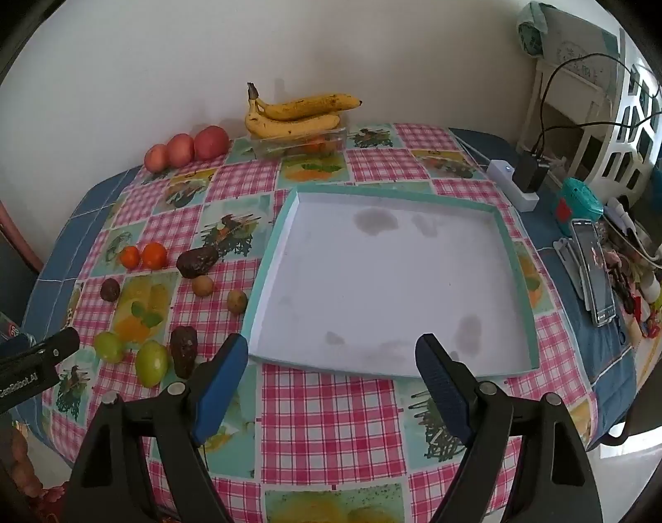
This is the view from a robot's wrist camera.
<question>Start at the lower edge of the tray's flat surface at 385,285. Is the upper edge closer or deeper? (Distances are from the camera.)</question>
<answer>Deeper</answer>
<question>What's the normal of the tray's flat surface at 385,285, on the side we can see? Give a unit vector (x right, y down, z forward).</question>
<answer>x=-0.06, y=-0.58, z=-0.81</answer>
